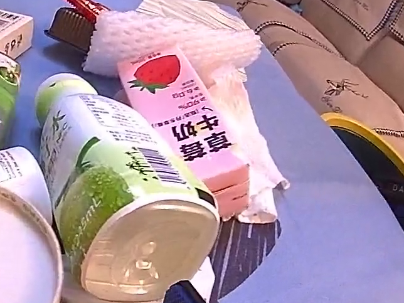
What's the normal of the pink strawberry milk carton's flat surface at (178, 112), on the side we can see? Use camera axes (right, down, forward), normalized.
(-0.10, -0.63, -0.77)
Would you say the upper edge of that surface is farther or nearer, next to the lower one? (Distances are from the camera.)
Farther.
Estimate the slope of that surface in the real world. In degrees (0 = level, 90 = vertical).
30 deg.
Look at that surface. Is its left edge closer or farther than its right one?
Farther.
